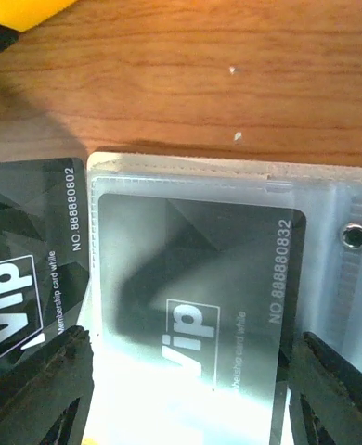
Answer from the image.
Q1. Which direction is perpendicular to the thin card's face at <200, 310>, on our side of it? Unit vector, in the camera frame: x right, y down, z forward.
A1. (-0.33, 0.22, -0.92)

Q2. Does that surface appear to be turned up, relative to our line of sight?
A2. nope

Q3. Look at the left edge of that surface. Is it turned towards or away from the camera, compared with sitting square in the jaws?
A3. away

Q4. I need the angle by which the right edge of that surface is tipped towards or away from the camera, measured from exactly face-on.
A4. towards by 18°

